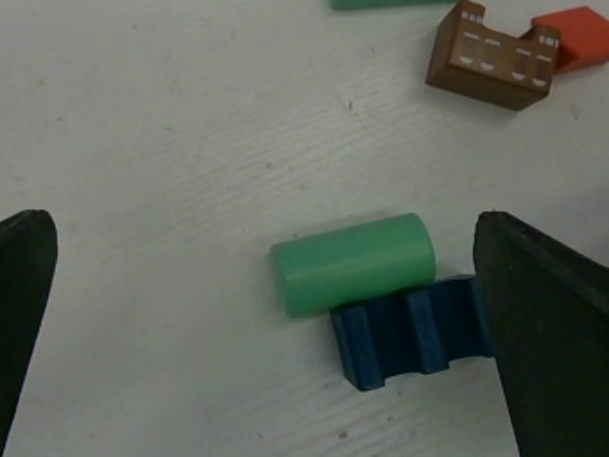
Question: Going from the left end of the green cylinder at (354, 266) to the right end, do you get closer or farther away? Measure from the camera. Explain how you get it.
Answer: Ends: right (432, 245); left (278, 286)
Axis, left to right (right, down, forward): x=0.96, y=-0.24, z=0.13
Result: farther away

